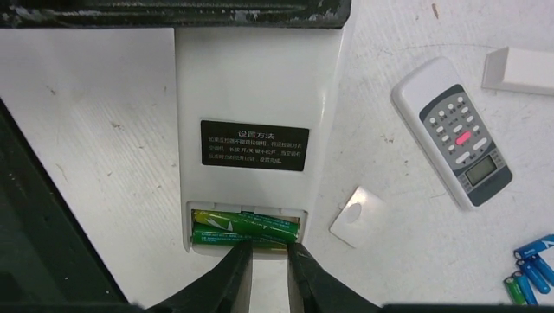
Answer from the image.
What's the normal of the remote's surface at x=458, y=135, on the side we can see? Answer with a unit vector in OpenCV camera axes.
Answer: (0.12, 0.00, -0.99)
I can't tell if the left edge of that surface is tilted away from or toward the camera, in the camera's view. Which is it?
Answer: Toward
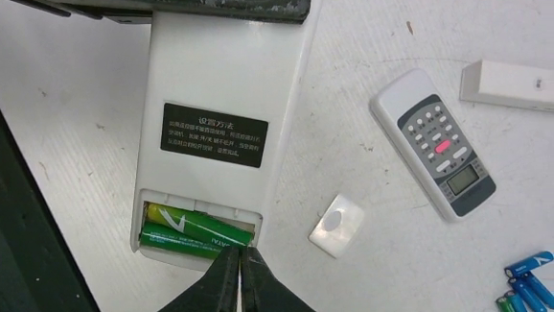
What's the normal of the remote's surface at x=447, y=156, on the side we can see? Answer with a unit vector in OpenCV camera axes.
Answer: (0.18, -0.12, -0.98)
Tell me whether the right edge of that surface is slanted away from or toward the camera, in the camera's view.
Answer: Away
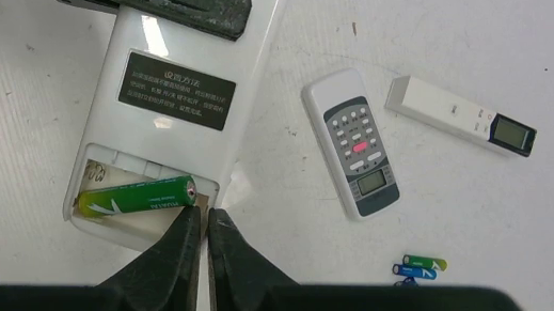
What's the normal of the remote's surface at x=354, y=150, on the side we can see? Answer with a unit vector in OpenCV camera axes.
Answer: (0.35, 0.02, -0.94)
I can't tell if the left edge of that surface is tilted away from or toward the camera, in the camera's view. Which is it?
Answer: Toward
